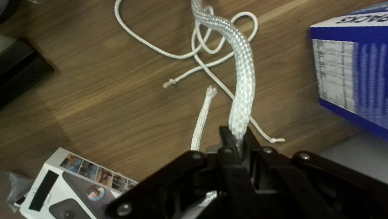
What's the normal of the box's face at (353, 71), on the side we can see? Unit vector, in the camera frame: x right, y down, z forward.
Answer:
x=-0.95, y=0.31, z=0.03
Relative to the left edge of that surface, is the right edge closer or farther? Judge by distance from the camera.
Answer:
closer
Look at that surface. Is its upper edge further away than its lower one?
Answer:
no
